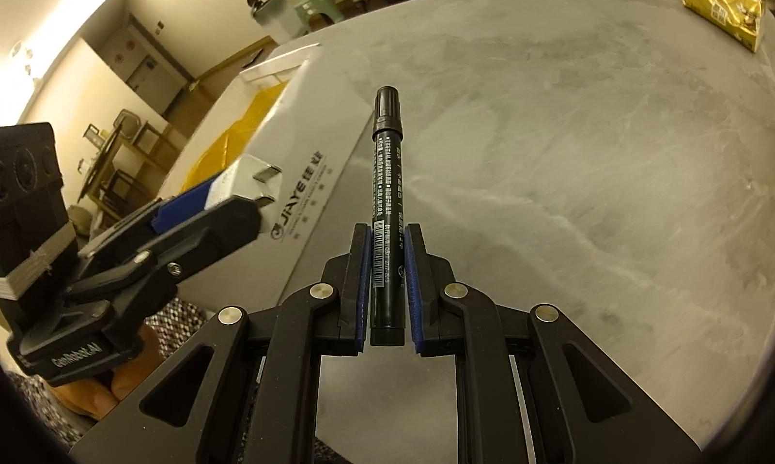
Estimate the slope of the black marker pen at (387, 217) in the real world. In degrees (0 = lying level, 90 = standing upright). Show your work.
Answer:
Ends: upper (388, 86); lower (386, 346)
Axis, lower to upper (right, down, forward): [0.01, -0.94, 0.35]
Up: [-0.48, -0.38, -0.79]
Result: 4 degrees
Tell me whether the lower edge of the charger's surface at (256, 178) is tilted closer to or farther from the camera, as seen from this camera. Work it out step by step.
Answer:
Normal (right, down, forward): [0.42, -0.32, -0.85]
Result: closer
